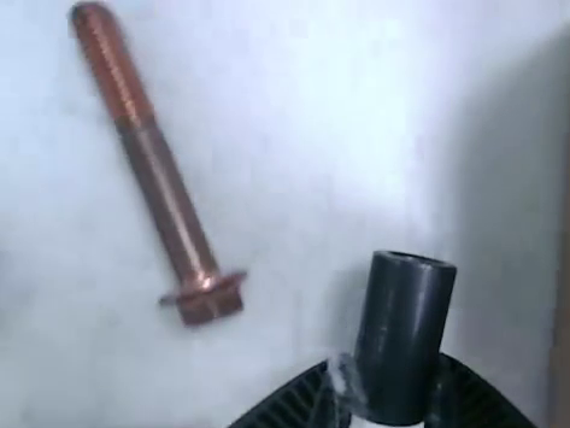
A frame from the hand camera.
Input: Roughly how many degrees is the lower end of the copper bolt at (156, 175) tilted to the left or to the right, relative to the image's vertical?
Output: 23 deg right
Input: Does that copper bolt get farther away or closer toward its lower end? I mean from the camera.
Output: closer
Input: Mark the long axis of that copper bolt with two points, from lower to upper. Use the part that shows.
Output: (218, 319) and (85, 2)
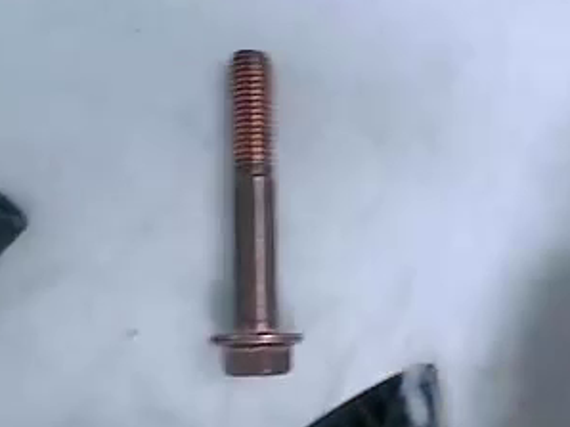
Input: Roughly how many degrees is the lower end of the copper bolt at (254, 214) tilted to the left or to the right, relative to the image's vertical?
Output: 1 deg right
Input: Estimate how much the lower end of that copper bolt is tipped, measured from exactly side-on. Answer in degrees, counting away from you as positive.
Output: -7
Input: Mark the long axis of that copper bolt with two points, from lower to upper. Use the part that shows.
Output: (257, 375) and (250, 51)
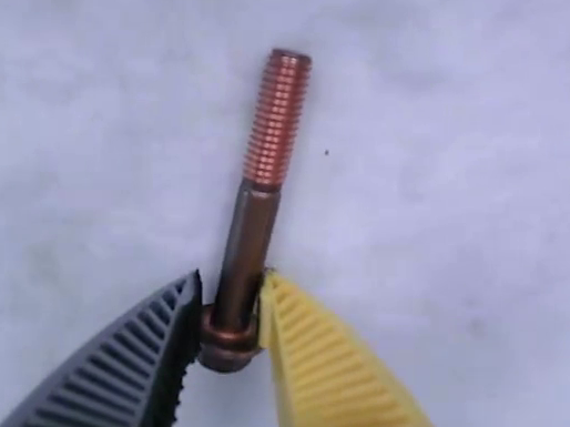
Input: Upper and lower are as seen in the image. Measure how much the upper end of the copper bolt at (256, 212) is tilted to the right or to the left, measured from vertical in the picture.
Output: 13 deg right
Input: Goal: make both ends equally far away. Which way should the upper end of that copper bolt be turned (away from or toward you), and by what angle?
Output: turn it 17 deg away from me
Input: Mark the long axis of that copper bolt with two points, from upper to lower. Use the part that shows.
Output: (293, 51) and (219, 372)
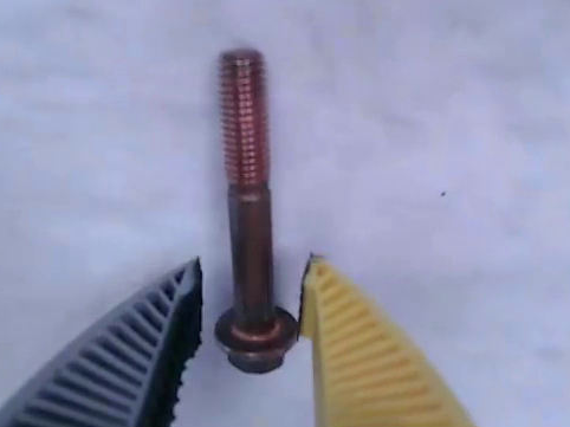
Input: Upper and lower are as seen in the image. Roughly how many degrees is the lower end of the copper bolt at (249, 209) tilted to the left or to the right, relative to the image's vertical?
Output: 3 deg right
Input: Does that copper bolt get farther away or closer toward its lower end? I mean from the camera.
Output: farther away
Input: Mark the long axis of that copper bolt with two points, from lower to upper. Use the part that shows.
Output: (258, 373) and (240, 49)
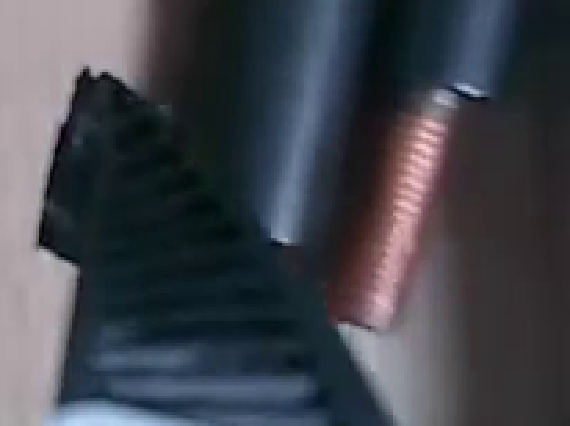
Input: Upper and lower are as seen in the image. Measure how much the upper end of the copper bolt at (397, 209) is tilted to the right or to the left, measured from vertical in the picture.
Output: 16 deg right
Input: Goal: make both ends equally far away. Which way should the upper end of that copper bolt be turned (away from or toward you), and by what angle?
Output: turn it 10 deg away from me
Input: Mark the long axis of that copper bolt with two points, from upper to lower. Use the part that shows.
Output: (432, 90) and (361, 329)
